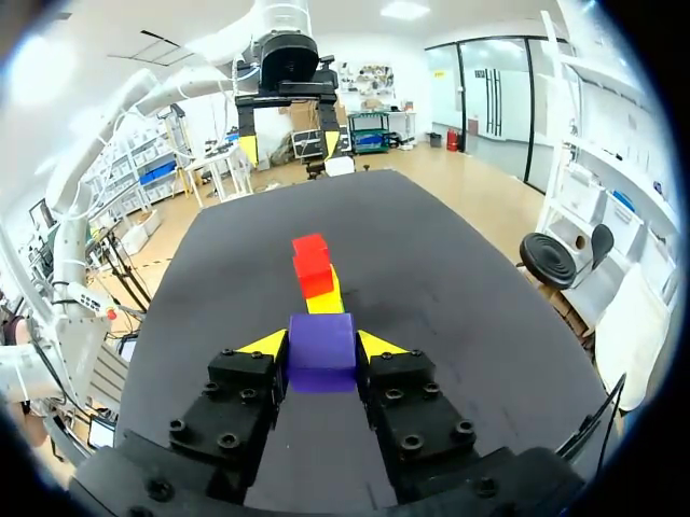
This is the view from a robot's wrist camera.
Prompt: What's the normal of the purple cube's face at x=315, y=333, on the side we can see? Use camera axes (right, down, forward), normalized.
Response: (0.00, -0.86, -0.51)

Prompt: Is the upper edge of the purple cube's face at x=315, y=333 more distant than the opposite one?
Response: Yes.

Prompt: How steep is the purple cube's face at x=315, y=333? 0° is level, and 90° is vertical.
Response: 10 deg.

